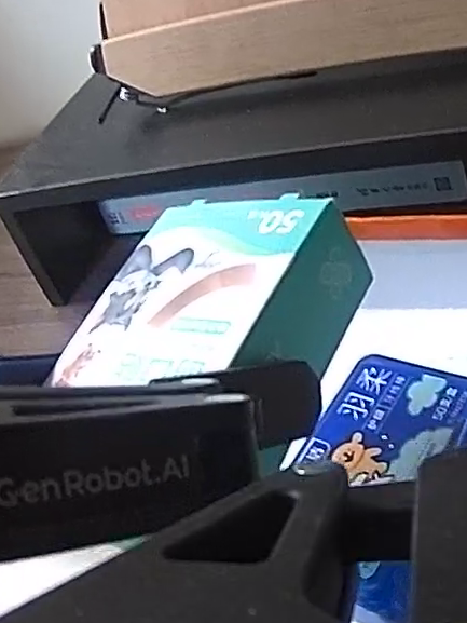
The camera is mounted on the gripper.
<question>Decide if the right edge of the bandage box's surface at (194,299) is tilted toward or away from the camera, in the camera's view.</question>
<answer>Toward the camera</answer>
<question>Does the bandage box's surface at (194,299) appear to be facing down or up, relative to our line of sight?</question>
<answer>Up</answer>
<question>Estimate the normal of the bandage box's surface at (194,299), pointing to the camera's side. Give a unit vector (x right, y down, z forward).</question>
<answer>(-0.49, -0.68, -0.55)</answer>
